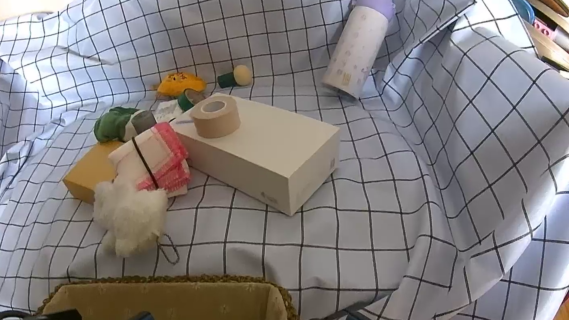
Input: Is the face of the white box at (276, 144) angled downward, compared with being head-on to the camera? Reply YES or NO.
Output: NO
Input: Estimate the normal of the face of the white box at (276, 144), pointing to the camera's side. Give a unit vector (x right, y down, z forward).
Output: [-0.06, -0.76, -0.64]
